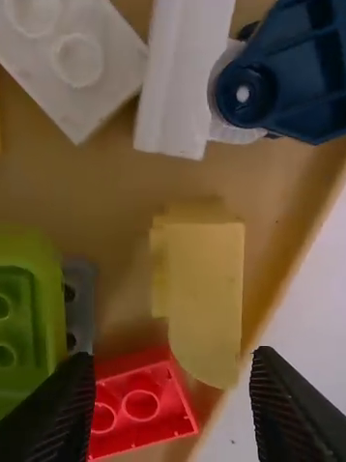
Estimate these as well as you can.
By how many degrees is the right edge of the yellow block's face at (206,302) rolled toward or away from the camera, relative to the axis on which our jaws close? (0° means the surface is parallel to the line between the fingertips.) 1° toward the camera.
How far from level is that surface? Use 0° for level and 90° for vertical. 3°.
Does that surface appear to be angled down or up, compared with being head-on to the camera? Down.
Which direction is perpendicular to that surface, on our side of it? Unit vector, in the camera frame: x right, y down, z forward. x=-0.03, y=0.23, z=-0.97
